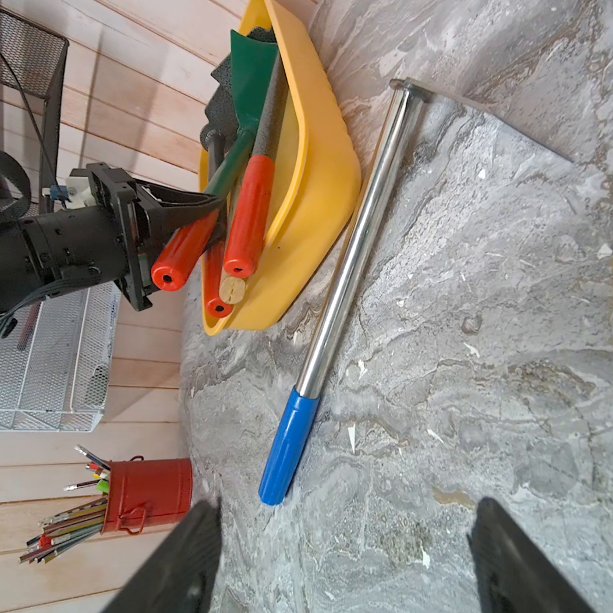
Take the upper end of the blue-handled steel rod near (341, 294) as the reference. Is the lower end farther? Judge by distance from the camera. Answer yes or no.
yes
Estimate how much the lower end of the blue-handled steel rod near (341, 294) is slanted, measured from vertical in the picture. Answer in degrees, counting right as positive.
-19
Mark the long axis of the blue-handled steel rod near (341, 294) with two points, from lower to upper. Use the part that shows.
(267, 504) and (415, 82)
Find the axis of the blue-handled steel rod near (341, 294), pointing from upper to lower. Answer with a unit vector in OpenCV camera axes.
x=-0.32, y=0.90, z=0.30
